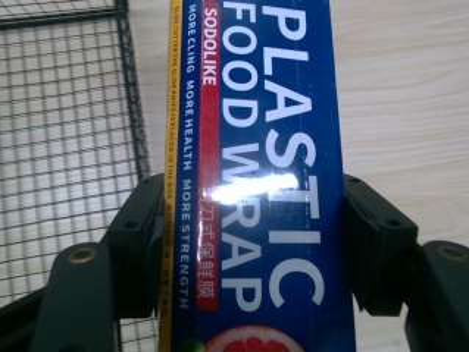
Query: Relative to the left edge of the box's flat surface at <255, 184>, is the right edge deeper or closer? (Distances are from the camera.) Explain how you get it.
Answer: Normal (right, down, forward): [0.16, -0.25, -0.96]
Result: Deeper
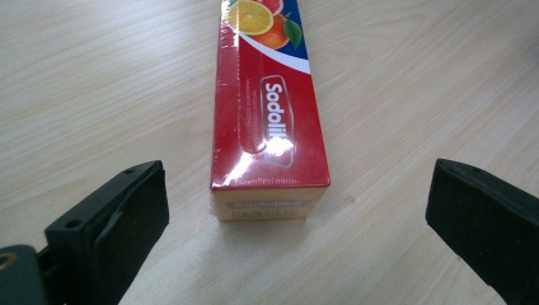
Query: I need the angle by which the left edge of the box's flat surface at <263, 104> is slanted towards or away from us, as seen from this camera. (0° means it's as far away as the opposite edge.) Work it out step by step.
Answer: Normal (right, down, forward): [0.10, -0.45, -0.89]
Result: Towards by 6 deg
